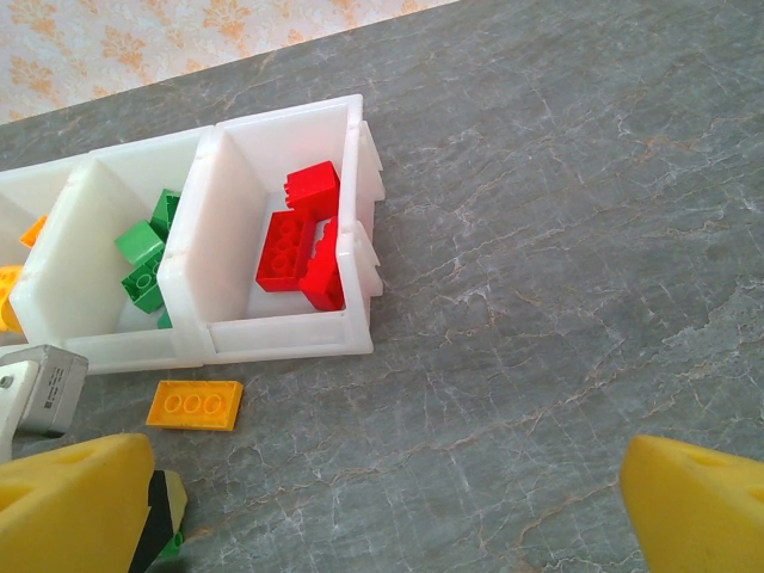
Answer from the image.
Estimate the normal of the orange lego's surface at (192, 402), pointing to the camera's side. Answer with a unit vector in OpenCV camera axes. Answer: x=-0.24, y=-0.45, z=-0.86
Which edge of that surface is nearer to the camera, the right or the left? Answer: Right
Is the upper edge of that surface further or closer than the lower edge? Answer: Further
